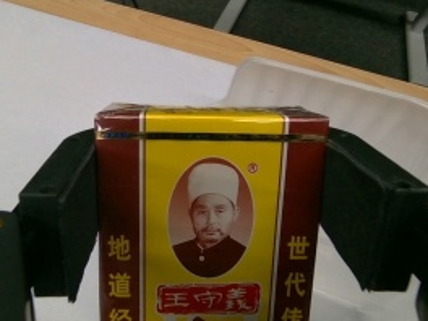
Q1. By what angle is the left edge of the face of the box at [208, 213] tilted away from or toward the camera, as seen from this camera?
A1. 6° toward

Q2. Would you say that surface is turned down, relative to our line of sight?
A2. yes

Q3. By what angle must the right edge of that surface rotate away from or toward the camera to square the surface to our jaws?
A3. turn it 1° toward the camera

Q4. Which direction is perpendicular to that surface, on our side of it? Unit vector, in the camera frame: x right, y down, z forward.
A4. x=0.12, y=0.26, z=-0.96

